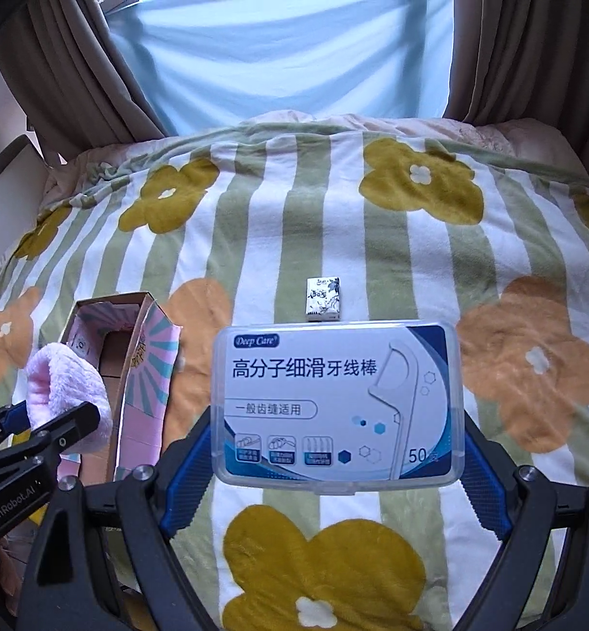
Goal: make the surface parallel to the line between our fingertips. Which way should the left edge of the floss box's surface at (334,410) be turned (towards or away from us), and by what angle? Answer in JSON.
{"turn": "towards", "degrees": 5}
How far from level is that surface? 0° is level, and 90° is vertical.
8°
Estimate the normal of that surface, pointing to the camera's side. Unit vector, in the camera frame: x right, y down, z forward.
x=-0.20, y=-0.31, z=-0.93
